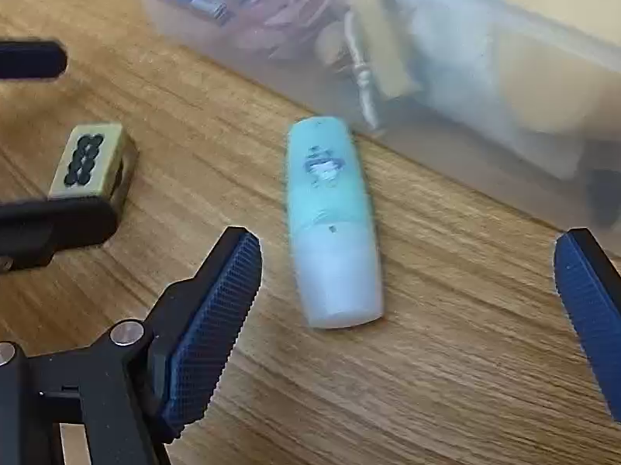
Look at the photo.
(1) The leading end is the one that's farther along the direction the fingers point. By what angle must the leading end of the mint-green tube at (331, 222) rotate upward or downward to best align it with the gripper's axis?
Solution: turn it downward by 34°
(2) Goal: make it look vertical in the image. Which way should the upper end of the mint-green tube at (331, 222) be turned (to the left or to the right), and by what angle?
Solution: turn it to the right by 7°
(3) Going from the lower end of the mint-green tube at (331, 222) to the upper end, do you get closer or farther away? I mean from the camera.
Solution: farther away
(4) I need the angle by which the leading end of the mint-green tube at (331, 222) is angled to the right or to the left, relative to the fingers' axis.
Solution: to the left by 13°
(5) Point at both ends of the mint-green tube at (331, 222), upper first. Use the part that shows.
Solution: (319, 116) and (345, 328)
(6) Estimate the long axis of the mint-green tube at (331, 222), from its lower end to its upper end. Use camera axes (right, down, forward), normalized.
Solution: x=-0.07, y=-0.88, z=0.48
